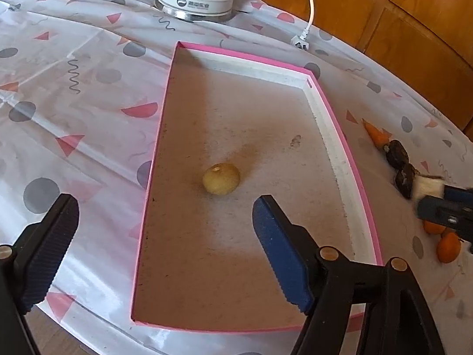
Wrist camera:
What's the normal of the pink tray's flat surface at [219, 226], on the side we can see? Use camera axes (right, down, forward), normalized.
(0.32, -0.55, -0.77)
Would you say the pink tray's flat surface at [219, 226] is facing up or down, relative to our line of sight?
Up
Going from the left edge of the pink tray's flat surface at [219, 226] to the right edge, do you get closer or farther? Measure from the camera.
Farther
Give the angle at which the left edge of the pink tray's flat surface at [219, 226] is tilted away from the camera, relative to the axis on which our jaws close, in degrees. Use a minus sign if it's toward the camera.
-6
